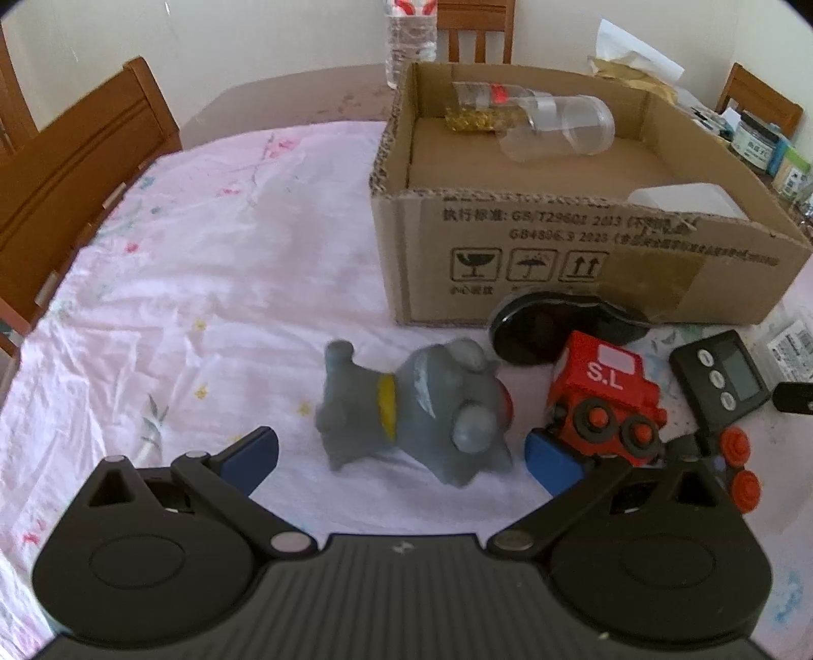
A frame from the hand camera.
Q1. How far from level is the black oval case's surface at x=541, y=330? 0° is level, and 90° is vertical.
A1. 74 degrees.

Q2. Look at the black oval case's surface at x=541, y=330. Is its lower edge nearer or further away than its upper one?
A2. Further away.

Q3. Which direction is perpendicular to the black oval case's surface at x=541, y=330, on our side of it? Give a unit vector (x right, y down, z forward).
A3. x=0.04, y=0.61, z=-0.79

